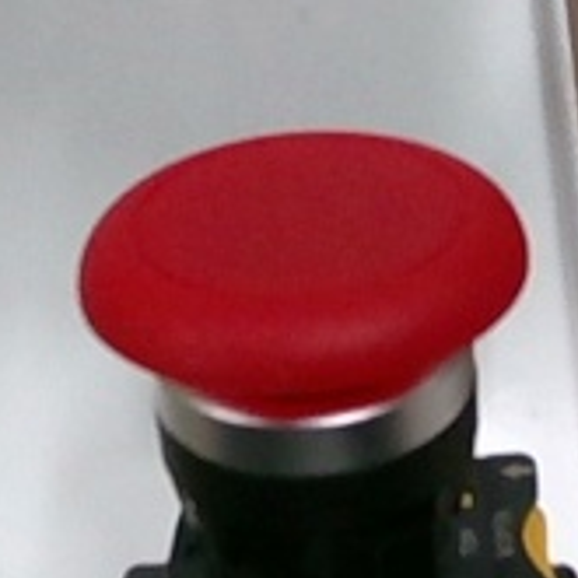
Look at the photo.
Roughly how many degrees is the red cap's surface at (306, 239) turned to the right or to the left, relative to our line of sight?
5° left
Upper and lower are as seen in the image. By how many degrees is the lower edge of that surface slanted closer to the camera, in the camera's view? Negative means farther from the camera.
55
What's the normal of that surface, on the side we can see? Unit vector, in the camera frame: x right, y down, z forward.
[-0.06, -0.80, -0.59]
